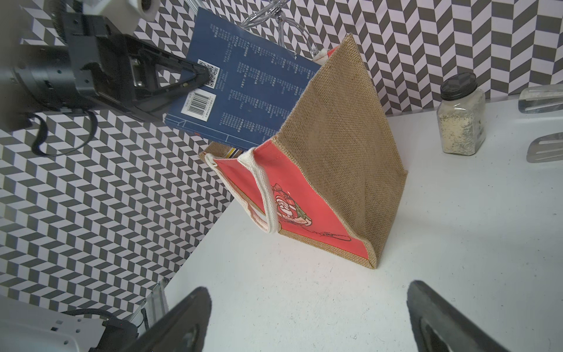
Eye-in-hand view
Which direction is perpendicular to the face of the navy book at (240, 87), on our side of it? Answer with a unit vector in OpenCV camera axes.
x=0.29, y=0.00, z=-0.96
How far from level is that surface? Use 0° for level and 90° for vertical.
72 degrees.
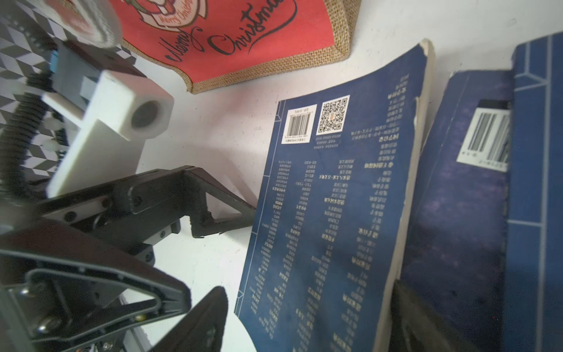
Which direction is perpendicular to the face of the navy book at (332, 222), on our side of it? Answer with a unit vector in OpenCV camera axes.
x=-0.76, y=-0.24, z=-0.61
